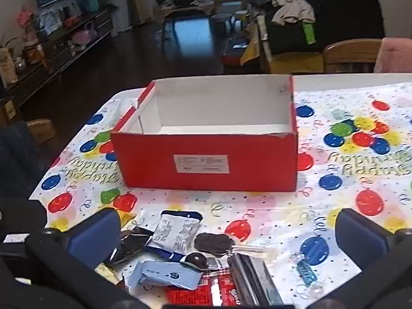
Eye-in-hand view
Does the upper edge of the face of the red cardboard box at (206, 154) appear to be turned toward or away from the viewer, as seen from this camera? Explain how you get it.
Normal (right, down, forward): [-0.18, 0.62, -0.76]
Result: Toward.
